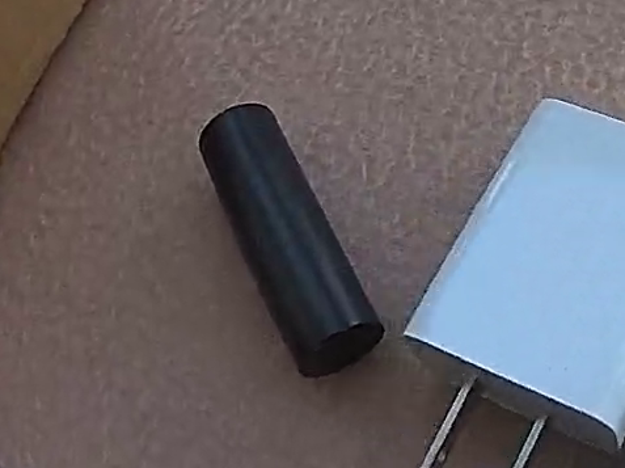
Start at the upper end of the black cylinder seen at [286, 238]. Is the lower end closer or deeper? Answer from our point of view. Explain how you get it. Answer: Ends: lower [349, 365]; upper [227, 109]
Axis, upper to lower (right, down, forward): [0.40, 0.78, -0.48]
Result: closer
